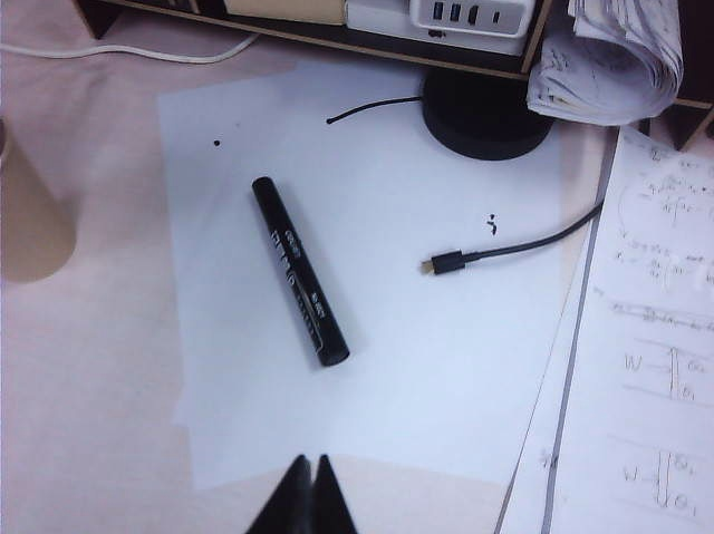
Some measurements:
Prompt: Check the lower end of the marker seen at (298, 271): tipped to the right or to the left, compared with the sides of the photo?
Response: To the right

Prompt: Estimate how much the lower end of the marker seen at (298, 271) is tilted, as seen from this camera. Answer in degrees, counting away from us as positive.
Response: -32

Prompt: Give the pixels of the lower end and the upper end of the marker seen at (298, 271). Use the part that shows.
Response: (336, 363) and (259, 178)

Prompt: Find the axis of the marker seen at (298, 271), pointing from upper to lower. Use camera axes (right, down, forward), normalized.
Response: (0.39, 0.79, -0.47)

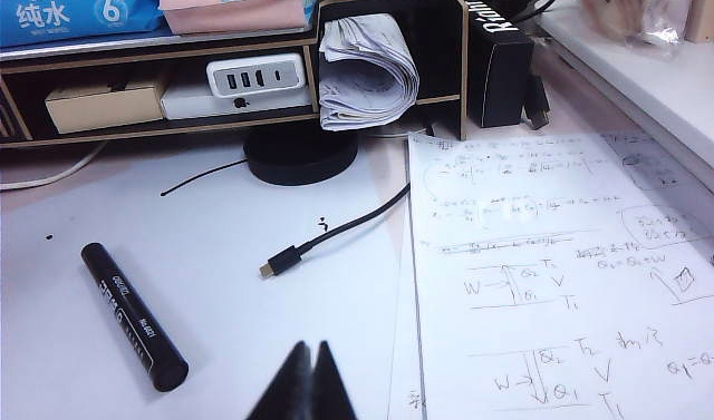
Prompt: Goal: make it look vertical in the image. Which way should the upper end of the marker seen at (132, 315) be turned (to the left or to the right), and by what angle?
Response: Turn it 33 degrees to the right

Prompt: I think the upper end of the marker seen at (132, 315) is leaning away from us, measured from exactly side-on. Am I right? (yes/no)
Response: Yes

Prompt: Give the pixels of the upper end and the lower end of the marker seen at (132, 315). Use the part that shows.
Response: (87, 244) and (177, 385)

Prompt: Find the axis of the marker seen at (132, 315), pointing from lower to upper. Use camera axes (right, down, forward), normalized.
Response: (-0.64, -0.39, 0.66)

